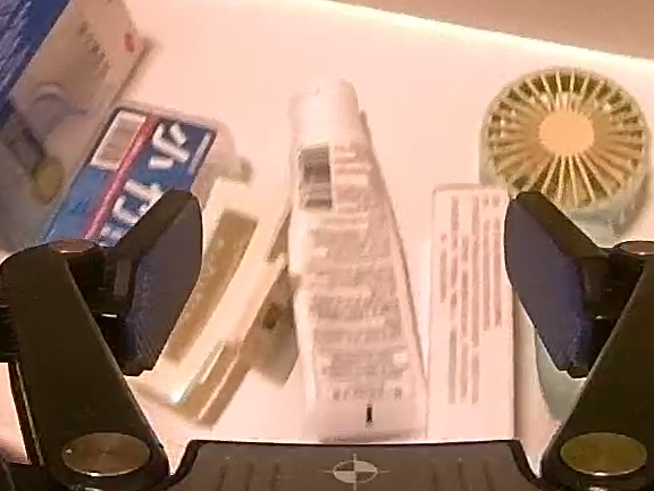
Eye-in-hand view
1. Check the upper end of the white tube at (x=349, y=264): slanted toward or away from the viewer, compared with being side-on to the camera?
away
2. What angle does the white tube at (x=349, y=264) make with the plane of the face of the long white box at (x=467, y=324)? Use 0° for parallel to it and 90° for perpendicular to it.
9°
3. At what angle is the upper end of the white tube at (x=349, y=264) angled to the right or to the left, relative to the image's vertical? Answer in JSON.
{"direction": "left", "degrees": 10}
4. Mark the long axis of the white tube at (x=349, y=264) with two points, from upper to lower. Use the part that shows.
(x=319, y=84) and (x=380, y=443)
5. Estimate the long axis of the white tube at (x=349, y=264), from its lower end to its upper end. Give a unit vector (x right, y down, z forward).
(-0.15, -0.93, 0.33)
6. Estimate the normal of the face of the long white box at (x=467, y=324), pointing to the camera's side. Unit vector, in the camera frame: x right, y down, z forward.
(-0.16, -0.44, -0.88)
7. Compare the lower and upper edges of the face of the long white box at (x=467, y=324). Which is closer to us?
the lower edge
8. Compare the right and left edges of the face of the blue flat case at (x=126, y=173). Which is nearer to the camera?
the right edge
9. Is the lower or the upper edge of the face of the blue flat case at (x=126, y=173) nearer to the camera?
the lower edge
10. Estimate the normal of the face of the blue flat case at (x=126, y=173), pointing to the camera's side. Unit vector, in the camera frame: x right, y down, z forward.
(-0.15, -0.45, -0.88)
